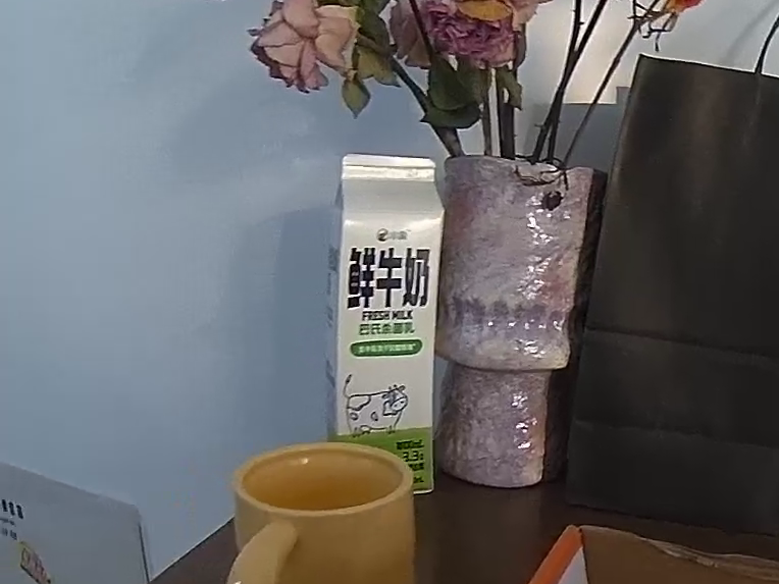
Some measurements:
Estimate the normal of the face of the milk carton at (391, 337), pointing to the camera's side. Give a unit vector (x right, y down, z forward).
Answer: [0.22, 0.12, -0.97]
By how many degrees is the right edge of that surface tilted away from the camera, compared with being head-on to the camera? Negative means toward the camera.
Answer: 13
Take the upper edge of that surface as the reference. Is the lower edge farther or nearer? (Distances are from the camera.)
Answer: farther
